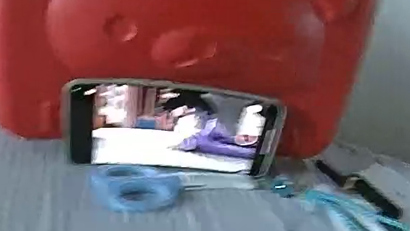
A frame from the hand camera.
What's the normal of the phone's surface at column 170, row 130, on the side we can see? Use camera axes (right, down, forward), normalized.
x=0.19, y=0.32, z=-0.93
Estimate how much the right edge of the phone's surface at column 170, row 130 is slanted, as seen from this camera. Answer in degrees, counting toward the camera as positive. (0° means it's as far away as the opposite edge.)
-8
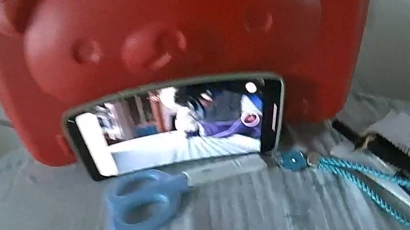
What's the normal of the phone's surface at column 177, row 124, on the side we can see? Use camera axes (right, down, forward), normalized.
x=0.05, y=0.43, z=-0.90
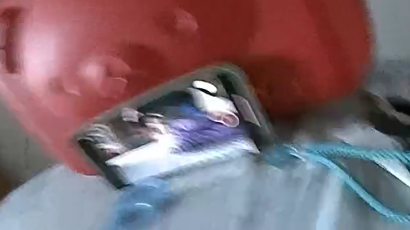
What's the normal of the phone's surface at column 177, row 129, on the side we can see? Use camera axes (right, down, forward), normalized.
x=-0.34, y=0.39, z=-0.86
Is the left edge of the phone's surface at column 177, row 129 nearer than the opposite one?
Nope
